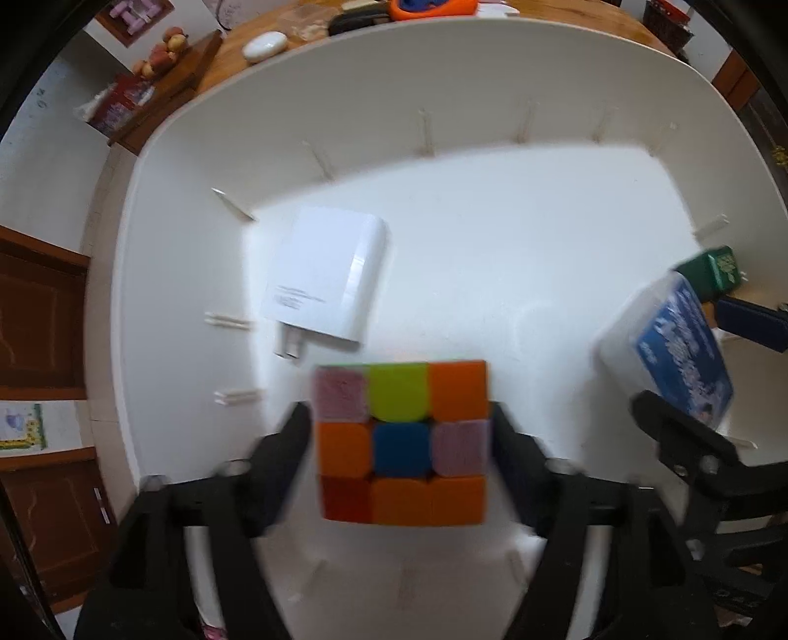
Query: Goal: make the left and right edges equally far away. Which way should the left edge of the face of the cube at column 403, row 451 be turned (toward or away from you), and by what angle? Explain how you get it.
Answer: Normal (right, down, forward): x=-0.14, y=-0.15, z=-0.98
Result: Turn it toward me by 6 deg.
